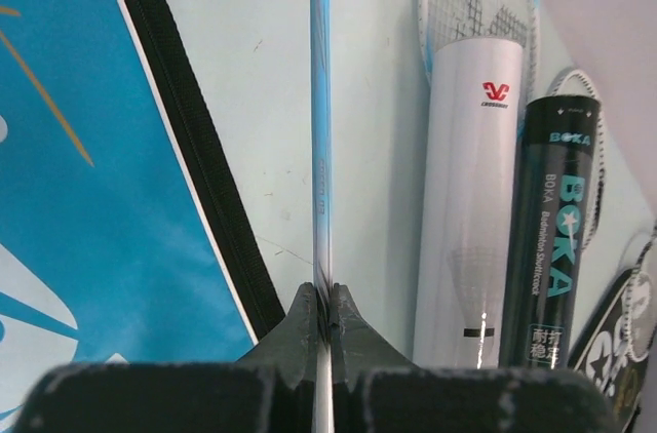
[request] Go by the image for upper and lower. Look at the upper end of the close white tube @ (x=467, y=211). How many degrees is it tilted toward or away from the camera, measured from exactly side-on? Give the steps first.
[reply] Ends: upper (x=483, y=37); lower (x=452, y=371)
Axis, lower to upper (right, down, forward): x=0.07, y=-1.00, z=0.01
Result: 3° away.
